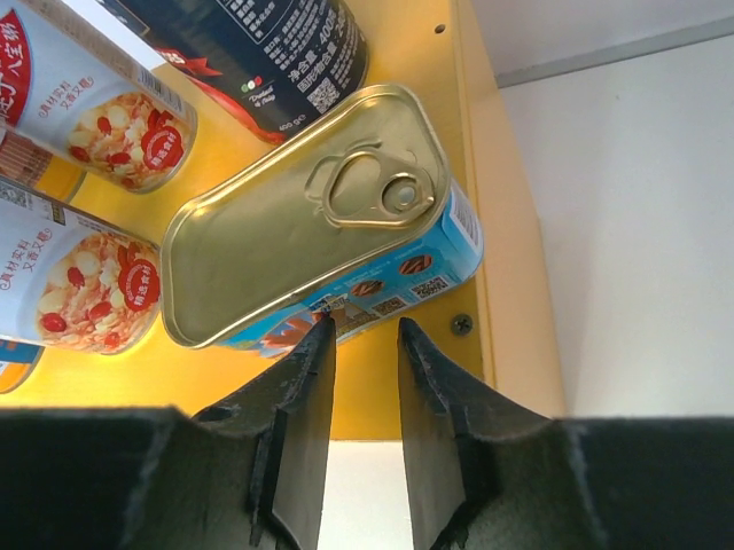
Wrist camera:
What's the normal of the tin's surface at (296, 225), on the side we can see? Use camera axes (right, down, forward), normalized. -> [-0.45, -0.24, -0.86]
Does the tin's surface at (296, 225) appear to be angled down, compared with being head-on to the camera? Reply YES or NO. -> NO
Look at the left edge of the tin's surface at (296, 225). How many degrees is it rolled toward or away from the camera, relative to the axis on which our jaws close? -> 27 degrees away from the camera
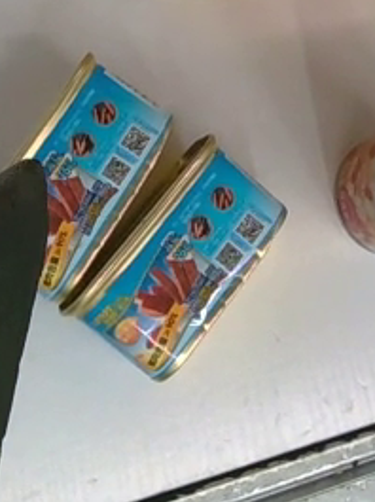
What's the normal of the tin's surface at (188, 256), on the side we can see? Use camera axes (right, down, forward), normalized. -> [0.24, 0.00, -0.97]
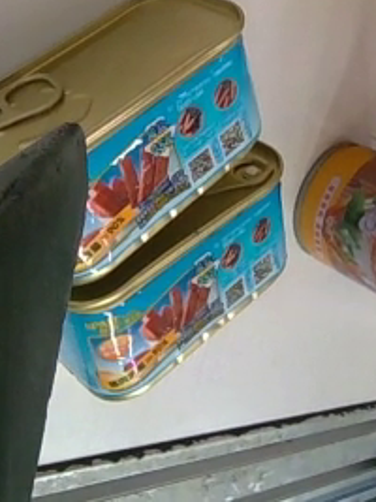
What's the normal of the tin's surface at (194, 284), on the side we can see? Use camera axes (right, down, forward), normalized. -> [0.64, 0.42, -0.64]
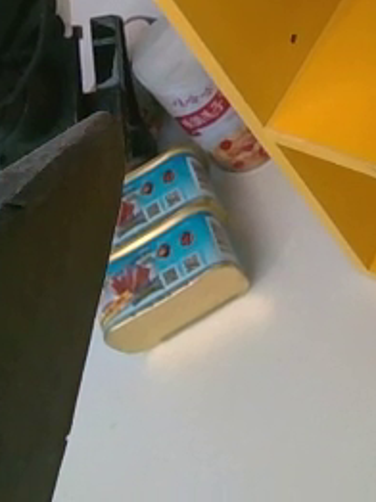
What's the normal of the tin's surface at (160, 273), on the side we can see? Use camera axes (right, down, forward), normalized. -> [-0.41, -0.34, -0.85]
